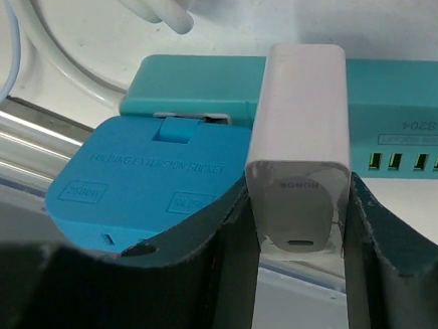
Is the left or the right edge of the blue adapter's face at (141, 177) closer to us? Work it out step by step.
Normal (right, down, forward): (-0.16, -0.58, -0.80)
Result: right

